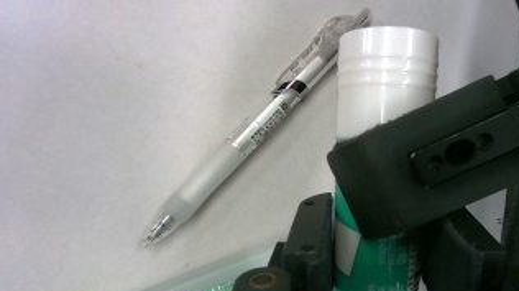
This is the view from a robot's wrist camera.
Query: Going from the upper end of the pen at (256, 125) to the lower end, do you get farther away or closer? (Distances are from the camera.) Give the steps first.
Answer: Ends: lower (147, 246); upper (364, 6)
Axis, upper to lower (right, down, forward): (-0.65, 0.74, -0.19)
Result: closer
